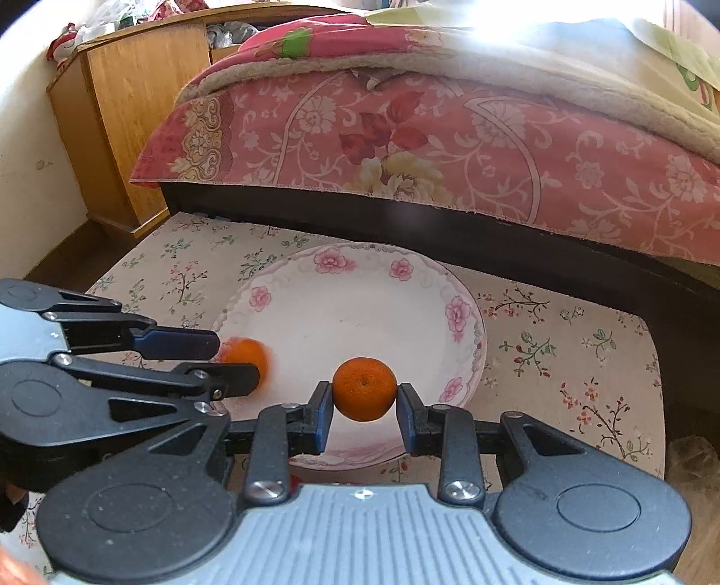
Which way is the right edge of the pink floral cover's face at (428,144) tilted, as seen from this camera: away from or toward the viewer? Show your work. Normal (right, down, forward): [-0.46, 0.36, -0.82]
Result: Toward.
